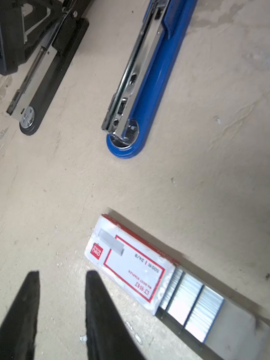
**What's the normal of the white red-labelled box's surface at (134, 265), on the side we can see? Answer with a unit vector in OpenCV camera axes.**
x=-0.37, y=-0.15, z=-0.92

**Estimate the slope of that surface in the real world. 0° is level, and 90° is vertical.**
1°

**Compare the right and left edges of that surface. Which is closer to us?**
the right edge

